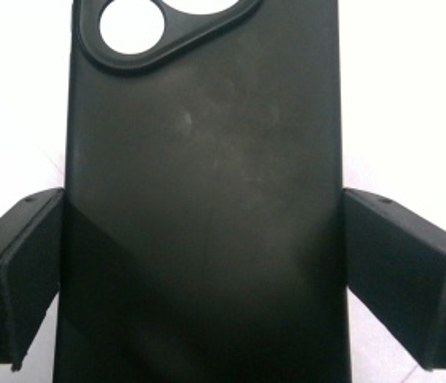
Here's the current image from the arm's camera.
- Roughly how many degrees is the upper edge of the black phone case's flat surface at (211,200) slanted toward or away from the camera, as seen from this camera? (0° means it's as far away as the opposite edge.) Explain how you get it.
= Normal (right, down, forward): [0.17, -0.10, -0.98]
Result: away by 4°
